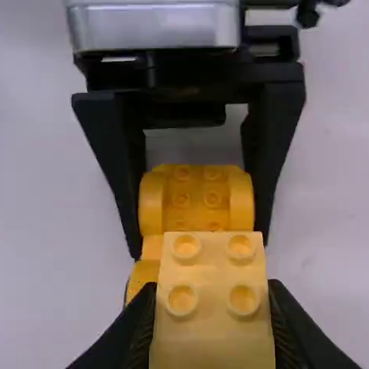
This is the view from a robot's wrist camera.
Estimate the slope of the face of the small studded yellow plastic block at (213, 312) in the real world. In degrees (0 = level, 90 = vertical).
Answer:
8°
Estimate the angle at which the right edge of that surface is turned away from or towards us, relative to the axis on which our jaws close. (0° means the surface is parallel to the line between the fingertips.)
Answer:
1° away
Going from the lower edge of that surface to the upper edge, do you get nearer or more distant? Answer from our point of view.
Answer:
more distant
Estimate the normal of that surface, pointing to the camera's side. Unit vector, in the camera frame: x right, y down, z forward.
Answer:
(-0.07, -0.63, -0.78)
